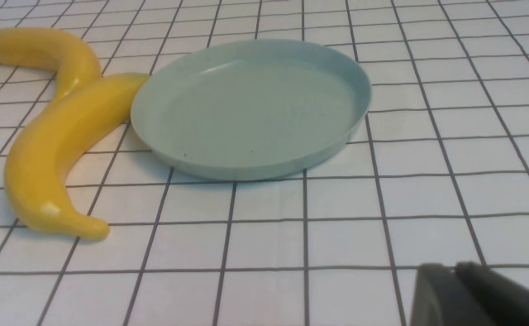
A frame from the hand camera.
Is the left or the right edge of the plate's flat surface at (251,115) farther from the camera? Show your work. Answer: Normal (right, down, forward): x=-0.07, y=-0.77, z=-0.63
Result: Left
